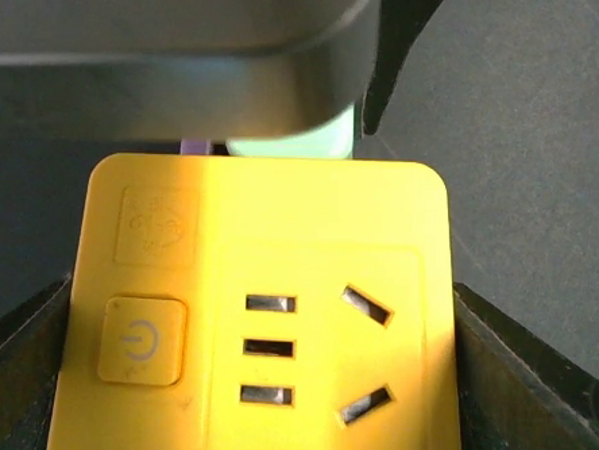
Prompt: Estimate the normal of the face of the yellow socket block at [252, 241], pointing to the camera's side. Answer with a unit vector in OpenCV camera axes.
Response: x=0.03, y=-0.11, z=-0.99

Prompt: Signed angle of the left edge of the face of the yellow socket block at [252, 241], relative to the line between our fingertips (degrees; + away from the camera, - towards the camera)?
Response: 3

